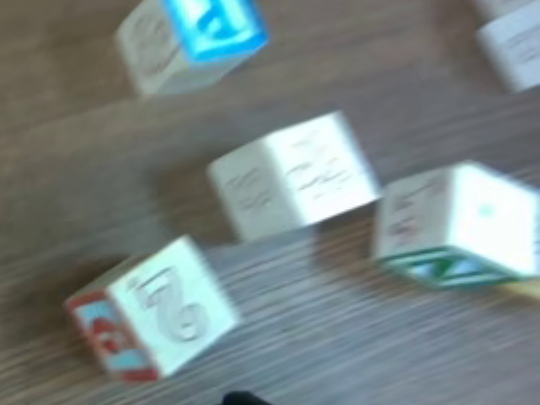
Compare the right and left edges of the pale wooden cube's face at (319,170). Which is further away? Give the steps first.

Normal (right, down, forward): [0.59, -0.24, -0.77]
Result: right

